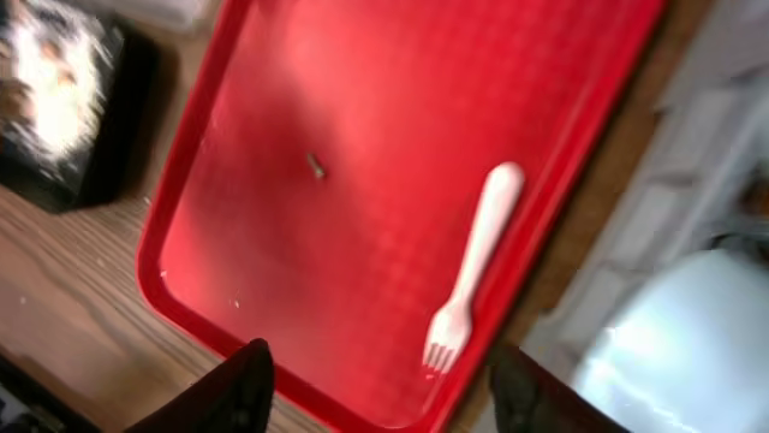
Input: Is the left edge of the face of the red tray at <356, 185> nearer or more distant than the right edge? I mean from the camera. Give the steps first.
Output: Normal (right, down, forward): (-0.27, 0.02, -0.96)
Result: more distant
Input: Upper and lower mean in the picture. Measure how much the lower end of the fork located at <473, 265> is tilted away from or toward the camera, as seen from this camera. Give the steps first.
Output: Ends: lower <434, 371>; upper <511, 162>
Axis, upper to lower (right, down, forward): (-0.32, 0.94, 0.09)
Result: 8 deg away from the camera
